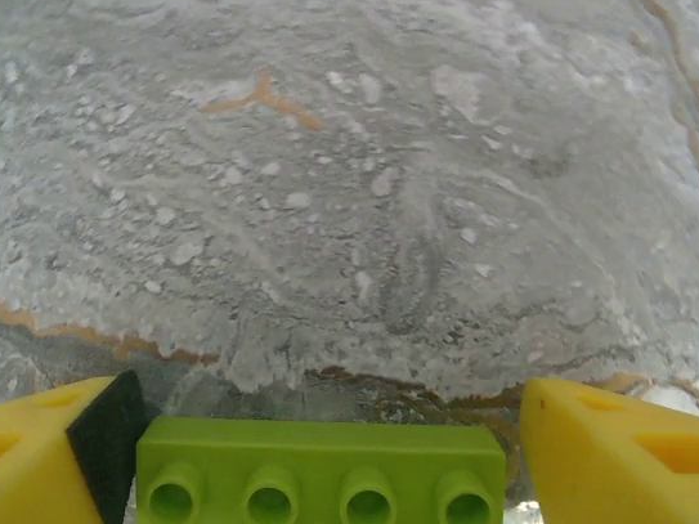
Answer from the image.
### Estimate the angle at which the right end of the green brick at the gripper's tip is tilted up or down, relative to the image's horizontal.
Down by 2°.

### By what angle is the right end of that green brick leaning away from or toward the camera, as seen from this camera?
Toward by 3°.

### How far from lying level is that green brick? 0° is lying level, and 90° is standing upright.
2°.

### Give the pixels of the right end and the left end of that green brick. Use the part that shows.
(507, 474) and (135, 461)

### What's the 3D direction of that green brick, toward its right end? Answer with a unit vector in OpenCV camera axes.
(1.00, 0.01, 0.01)

